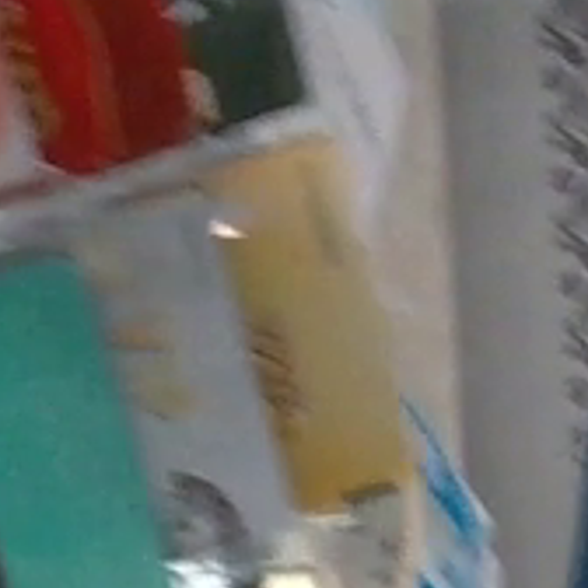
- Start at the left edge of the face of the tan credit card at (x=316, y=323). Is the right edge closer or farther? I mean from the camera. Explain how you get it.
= Normal (right, down, forward): x=0.34, y=0.20, z=-0.92
Result: farther
